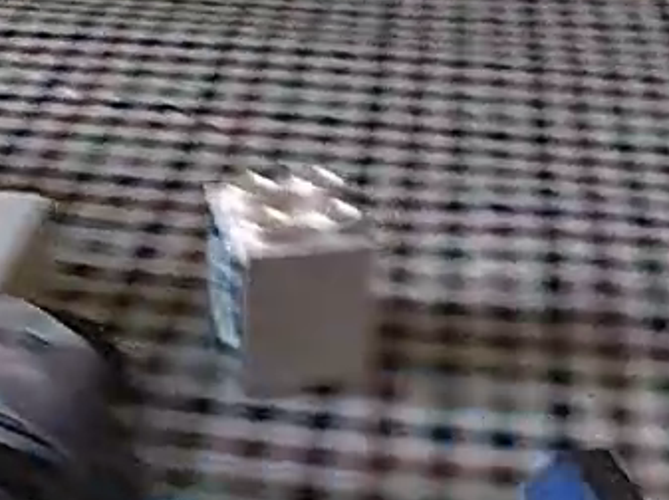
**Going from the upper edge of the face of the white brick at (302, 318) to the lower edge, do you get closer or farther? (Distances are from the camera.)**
Farther

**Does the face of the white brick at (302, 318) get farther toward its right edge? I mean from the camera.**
Yep

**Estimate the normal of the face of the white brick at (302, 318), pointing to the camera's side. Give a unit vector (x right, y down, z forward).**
(0.29, 0.48, -0.83)

